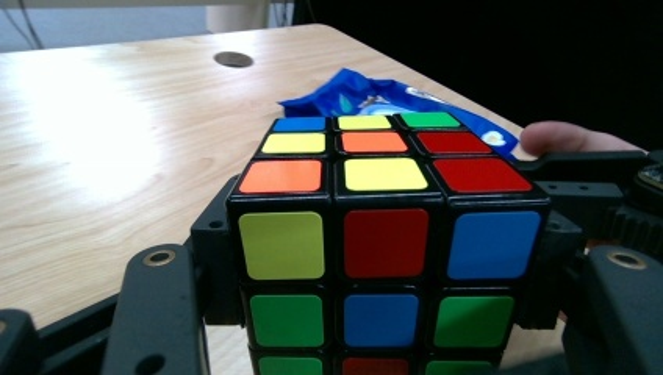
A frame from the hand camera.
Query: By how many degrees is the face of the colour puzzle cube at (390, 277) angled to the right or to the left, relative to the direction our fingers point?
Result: Left by 2°
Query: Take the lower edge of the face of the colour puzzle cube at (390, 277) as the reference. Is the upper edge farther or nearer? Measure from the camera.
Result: Nearer
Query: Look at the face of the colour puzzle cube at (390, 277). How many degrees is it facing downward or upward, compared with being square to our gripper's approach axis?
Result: Down by 6°
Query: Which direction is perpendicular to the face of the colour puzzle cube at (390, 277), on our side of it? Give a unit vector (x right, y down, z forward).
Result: x=-0.04, y=0.42, z=-0.91
